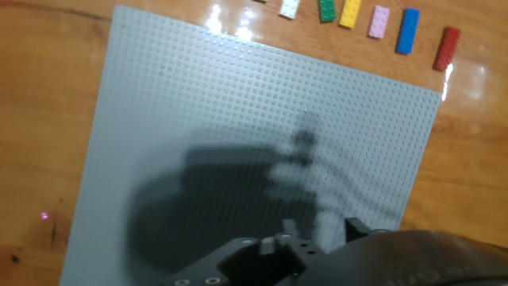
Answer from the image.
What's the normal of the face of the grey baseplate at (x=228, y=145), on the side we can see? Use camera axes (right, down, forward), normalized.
[0.10, 0.15, -0.98]

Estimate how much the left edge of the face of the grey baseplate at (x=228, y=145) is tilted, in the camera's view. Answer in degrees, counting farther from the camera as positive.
-2

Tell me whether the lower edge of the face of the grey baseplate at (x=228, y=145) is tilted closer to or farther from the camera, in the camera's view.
Farther.

